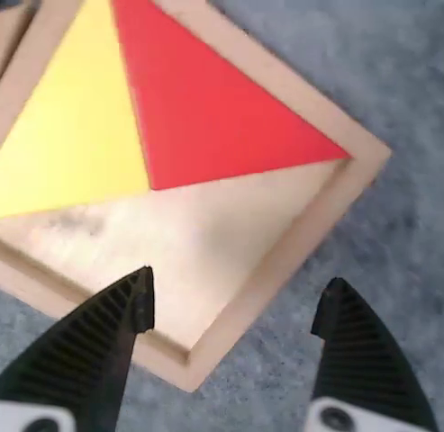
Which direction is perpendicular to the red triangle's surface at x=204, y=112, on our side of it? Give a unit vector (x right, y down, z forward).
(0.13, 0.30, -0.95)
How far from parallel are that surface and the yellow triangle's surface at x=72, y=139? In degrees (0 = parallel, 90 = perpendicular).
3°
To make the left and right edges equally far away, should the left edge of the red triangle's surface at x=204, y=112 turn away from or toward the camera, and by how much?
Turn it 5° away from the camera
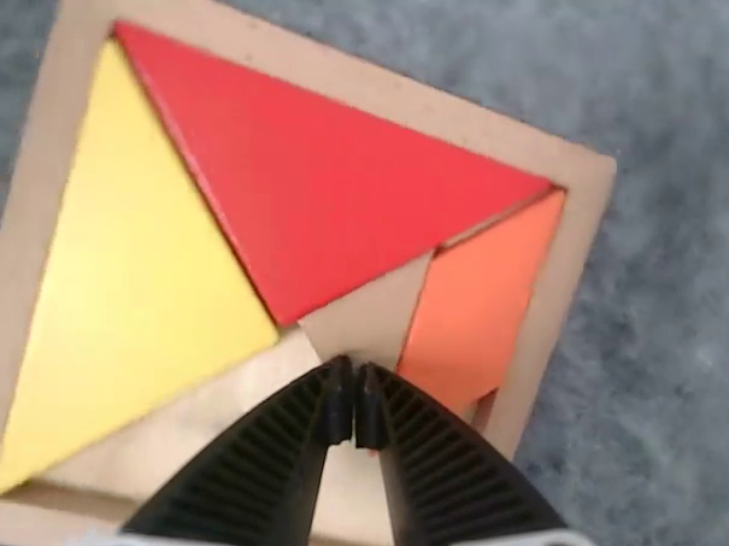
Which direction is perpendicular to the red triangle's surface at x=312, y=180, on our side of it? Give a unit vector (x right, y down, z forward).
(0.11, 0.11, -0.99)
